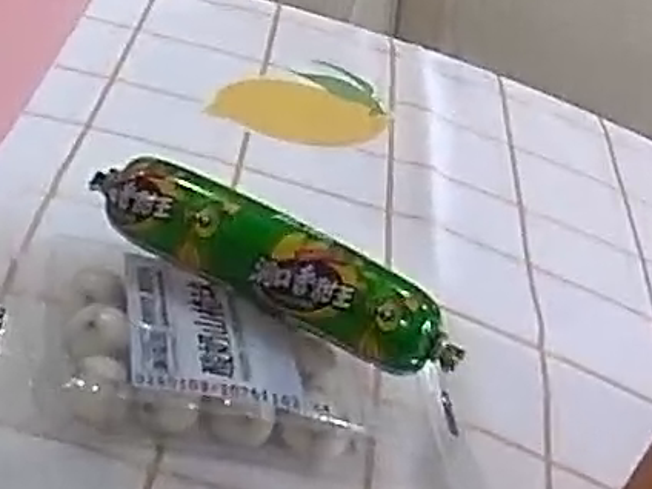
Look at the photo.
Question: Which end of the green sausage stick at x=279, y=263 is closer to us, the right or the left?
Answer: right

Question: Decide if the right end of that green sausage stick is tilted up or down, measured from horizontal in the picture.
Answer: down

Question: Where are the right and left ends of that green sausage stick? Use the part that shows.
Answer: x=456, y=368 and x=95, y=171

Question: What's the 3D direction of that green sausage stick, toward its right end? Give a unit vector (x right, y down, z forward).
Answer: [0.88, 0.46, -0.14]

